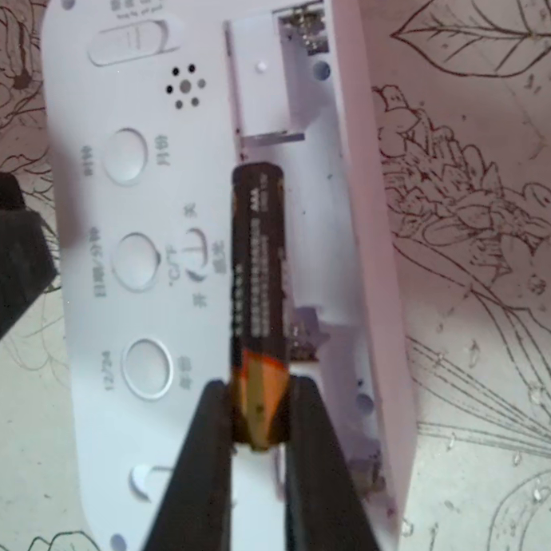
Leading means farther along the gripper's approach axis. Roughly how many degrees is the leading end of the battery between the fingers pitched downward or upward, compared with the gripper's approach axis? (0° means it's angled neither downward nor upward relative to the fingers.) up by 40 degrees
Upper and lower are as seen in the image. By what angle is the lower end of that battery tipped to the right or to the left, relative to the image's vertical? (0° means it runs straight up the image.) 0 degrees
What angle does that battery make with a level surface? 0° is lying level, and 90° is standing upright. 20 degrees
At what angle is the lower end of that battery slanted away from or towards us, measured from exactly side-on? towards by 5 degrees
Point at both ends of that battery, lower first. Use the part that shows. (258, 450) and (259, 163)
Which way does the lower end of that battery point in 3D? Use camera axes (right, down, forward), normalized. x=0.01, y=0.99, z=-0.12
